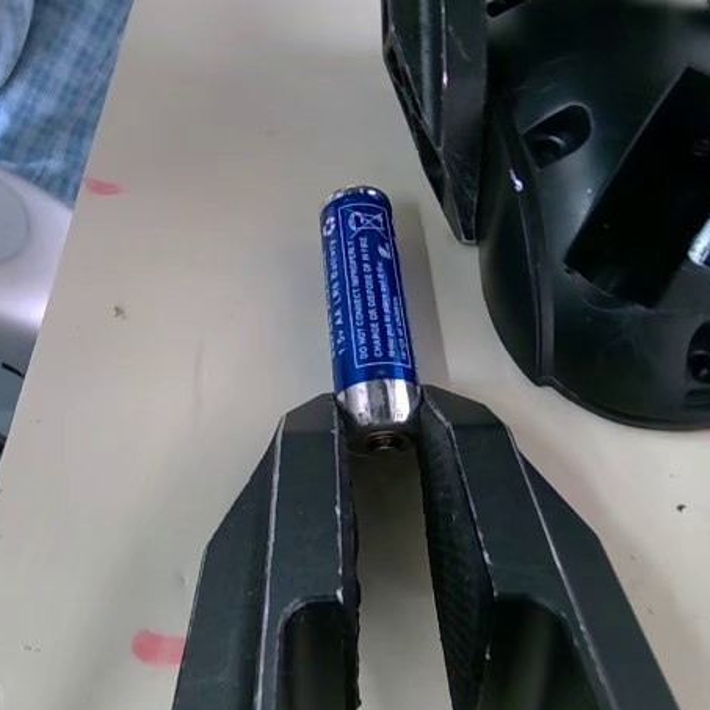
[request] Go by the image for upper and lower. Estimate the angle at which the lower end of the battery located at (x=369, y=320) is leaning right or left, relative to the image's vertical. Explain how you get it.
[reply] Ends: lower (x=384, y=450); upper (x=353, y=186)
Result: Right by 7 degrees.
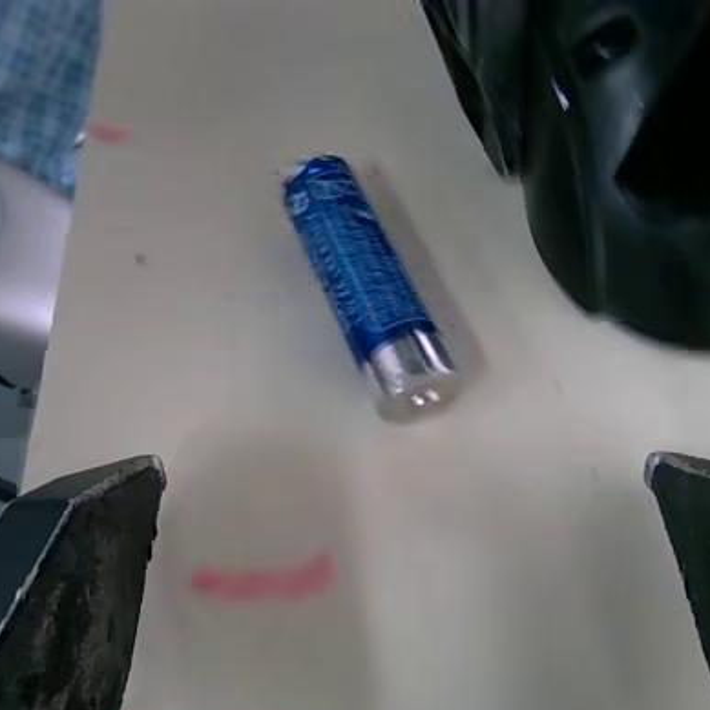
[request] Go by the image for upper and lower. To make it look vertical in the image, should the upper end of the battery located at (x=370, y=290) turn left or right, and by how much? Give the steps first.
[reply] Ends: upper (x=306, y=160); lower (x=430, y=413)
Result: Turn it right by 26 degrees.
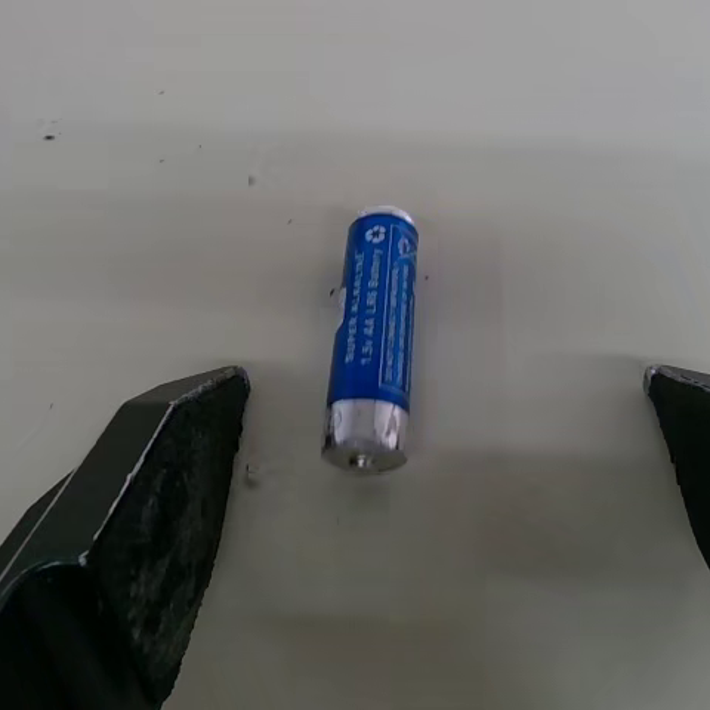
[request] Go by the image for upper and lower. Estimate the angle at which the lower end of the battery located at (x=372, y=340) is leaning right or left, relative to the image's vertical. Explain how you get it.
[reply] Ends: lower (x=362, y=472); upper (x=382, y=207)
Result: Left by 4 degrees.
